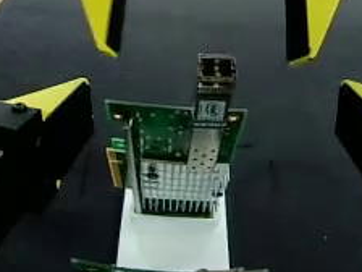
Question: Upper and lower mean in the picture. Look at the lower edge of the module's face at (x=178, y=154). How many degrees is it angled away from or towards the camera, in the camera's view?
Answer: away from the camera by 56 degrees

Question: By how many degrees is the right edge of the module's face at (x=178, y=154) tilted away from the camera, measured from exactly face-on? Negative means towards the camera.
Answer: -7

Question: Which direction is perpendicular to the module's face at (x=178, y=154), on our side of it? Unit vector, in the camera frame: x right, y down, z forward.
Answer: x=-0.06, y=0.80, z=-0.60

